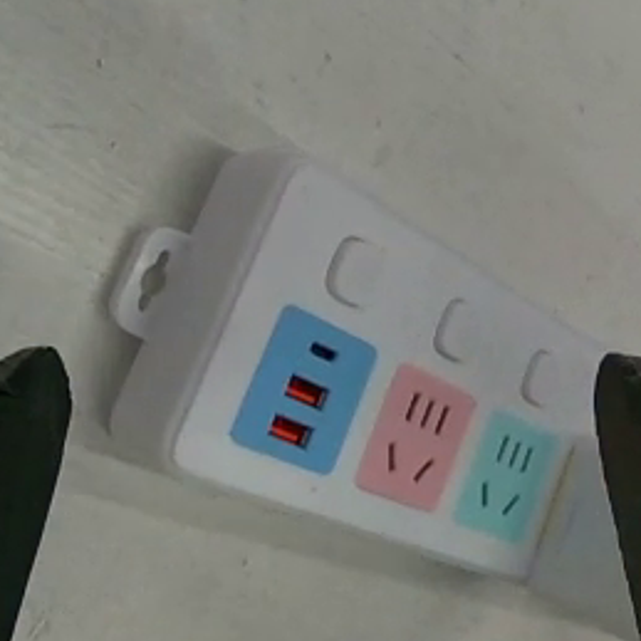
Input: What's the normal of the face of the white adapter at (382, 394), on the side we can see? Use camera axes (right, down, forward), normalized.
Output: (0.61, 0.17, -0.77)
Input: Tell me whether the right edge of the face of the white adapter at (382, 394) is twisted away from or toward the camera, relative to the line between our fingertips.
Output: Away.
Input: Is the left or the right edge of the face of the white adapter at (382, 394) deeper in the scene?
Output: Right.
